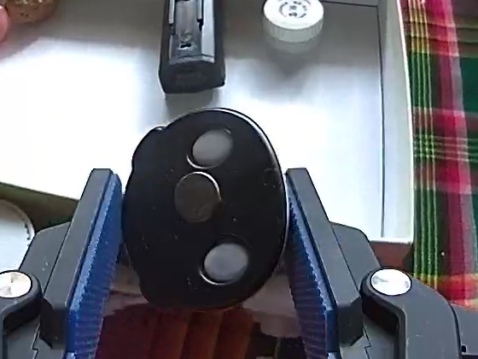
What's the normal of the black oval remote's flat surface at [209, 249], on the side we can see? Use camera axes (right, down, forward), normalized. x=-0.23, y=-0.03, z=-0.97
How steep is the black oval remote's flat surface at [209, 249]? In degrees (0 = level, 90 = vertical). 31 degrees
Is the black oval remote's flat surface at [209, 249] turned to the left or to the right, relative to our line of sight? Left
